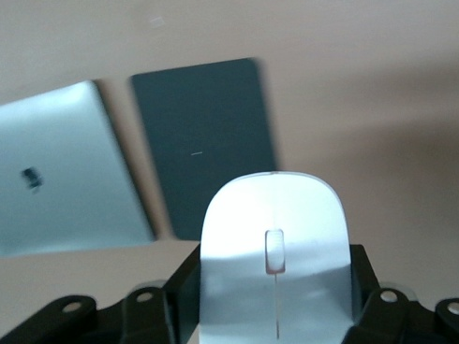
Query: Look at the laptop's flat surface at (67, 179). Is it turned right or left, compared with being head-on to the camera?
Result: left
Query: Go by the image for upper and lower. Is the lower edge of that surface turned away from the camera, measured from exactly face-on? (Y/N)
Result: Y
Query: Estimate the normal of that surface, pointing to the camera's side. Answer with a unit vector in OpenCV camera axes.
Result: x=-0.45, y=0.40, z=-0.80
